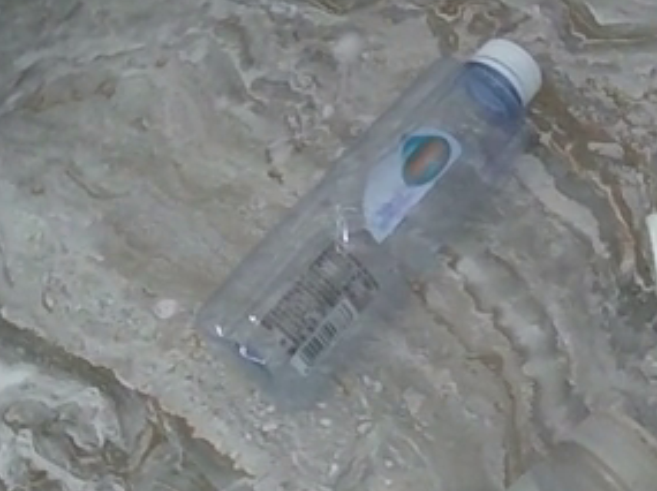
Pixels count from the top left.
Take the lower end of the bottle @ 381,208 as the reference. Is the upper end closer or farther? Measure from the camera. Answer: Farther
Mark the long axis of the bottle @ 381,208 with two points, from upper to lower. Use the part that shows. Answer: 524,51 and 236,368
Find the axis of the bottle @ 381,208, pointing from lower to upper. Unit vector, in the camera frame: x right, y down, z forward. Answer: x=0.62, y=-0.67, z=0.40
